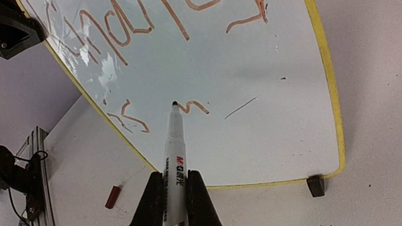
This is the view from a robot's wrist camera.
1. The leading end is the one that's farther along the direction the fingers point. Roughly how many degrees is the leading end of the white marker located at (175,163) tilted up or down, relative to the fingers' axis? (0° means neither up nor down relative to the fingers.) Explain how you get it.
Ends: upper (176,102); lower (174,225)
Axis, lower to upper (right, down, forward): [-0.09, -0.53, 0.84]
Fingers: [-0.09, -0.63, 0.77]
Result: down by 7°
